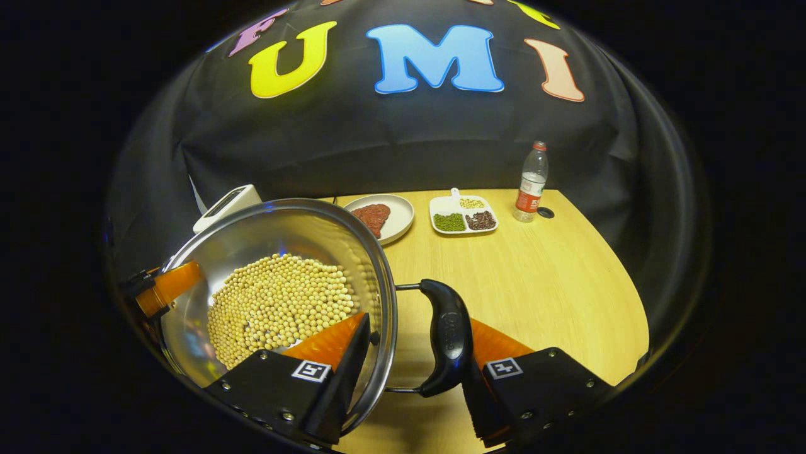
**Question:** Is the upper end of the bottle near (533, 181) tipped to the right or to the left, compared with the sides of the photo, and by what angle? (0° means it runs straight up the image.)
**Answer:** right by 12 deg

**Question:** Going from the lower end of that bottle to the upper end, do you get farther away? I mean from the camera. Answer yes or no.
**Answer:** no

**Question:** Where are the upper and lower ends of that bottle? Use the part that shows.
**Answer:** (539, 141) and (522, 221)

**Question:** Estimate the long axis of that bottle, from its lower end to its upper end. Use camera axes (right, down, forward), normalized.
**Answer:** [0.00, -0.87, -0.49]

